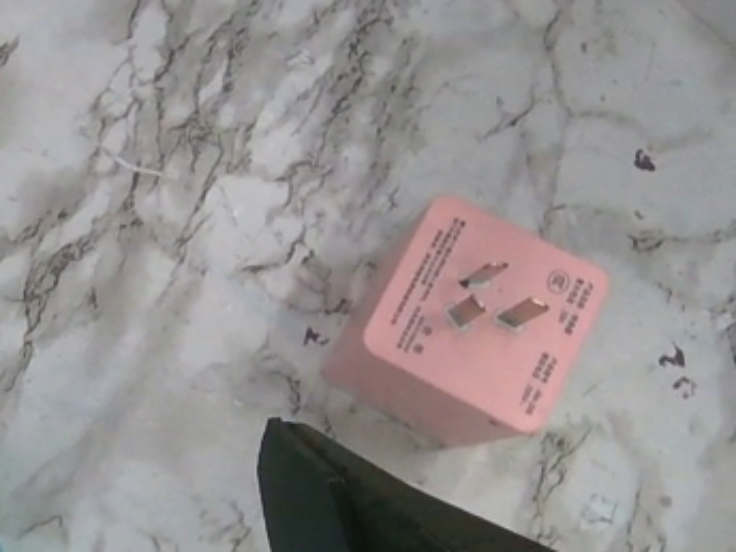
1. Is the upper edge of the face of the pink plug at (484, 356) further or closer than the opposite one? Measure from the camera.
further
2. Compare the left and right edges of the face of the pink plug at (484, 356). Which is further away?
the right edge
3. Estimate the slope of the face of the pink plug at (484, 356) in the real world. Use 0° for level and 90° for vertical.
4 degrees
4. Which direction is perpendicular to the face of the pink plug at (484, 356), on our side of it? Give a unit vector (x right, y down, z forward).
x=0.27, y=-0.29, z=-0.92
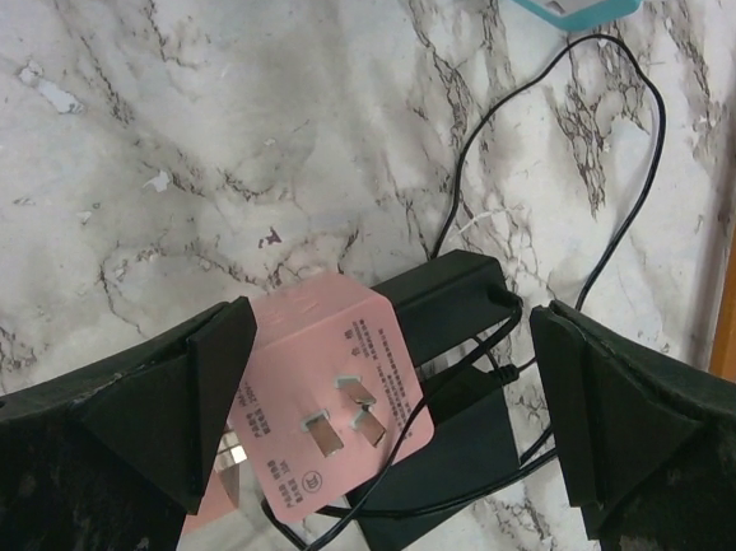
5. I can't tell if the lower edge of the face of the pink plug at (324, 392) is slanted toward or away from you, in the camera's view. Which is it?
away from me
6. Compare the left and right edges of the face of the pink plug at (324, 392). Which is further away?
the right edge
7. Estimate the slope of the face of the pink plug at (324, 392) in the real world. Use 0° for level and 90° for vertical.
1 degree
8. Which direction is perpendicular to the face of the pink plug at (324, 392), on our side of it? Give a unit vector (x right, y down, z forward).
x=0.30, y=0.15, z=-0.94
